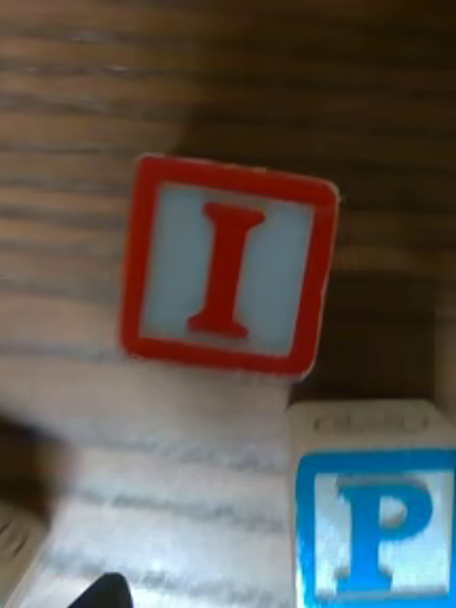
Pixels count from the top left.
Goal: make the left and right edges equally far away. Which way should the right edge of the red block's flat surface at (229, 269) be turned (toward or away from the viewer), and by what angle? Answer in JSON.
{"turn": "away", "degrees": 3}
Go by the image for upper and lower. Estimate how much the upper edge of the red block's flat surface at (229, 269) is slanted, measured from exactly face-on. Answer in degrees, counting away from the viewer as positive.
-3
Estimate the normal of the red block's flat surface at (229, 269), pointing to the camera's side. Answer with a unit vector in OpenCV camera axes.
(-0.05, 0.10, -0.99)
